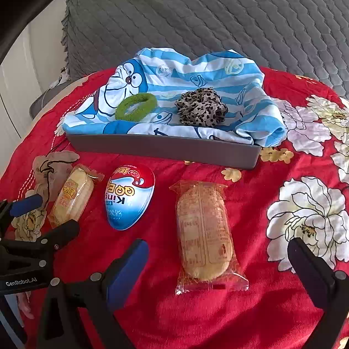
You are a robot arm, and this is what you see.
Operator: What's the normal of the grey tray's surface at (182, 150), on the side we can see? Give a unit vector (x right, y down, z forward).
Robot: [-0.31, 0.78, -0.55]
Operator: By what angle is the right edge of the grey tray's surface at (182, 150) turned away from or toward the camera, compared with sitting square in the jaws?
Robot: 9° toward the camera
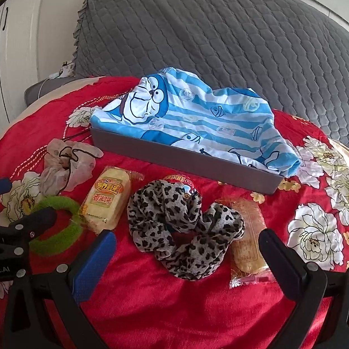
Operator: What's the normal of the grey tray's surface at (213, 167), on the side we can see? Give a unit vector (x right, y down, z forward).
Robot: [-0.33, 0.62, -0.71]
